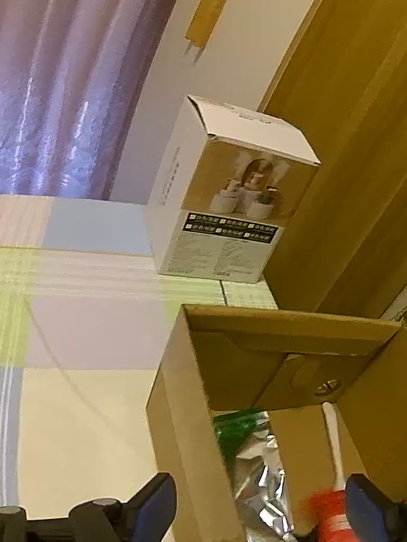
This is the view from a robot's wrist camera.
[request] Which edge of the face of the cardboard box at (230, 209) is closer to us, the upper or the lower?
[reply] the upper edge
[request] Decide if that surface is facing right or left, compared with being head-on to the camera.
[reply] right
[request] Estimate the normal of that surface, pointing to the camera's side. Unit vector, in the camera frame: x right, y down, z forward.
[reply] (0.21, 0.65, -0.73)
